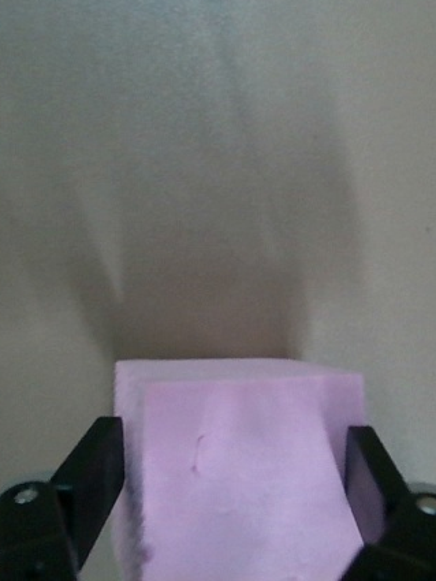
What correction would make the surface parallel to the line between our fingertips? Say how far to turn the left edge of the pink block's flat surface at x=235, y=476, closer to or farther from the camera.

turn it farther from the camera by 10°

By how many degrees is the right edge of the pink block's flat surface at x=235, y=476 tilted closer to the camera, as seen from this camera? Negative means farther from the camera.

-7

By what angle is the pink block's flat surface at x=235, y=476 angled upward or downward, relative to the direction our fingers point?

up by 14°

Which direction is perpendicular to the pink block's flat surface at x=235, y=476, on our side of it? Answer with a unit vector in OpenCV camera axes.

(0.08, -0.10, -0.99)

